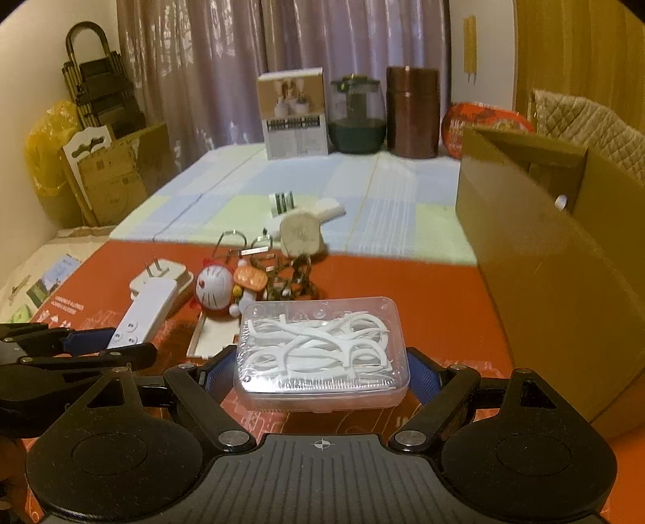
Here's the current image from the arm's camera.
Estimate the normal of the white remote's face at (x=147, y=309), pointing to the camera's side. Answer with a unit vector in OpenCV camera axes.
[-0.09, -0.75, -0.66]

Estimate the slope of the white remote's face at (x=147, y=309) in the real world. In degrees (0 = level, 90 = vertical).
3°.

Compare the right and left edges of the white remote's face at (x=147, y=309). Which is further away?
Left.

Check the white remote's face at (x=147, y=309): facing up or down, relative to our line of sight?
Up.

